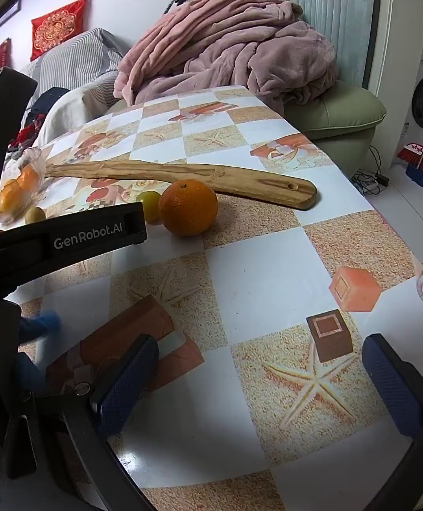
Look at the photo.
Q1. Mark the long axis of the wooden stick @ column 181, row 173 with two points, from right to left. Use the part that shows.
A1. column 316, row 197 and column 46, row 170

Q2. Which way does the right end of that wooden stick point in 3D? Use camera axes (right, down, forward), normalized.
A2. x=0.89, y=0.24, z=-0.38

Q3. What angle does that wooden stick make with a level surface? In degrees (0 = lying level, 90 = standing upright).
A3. 0°

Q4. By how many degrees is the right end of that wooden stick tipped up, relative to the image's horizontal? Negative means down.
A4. -6

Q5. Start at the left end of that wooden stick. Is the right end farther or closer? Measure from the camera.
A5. closer

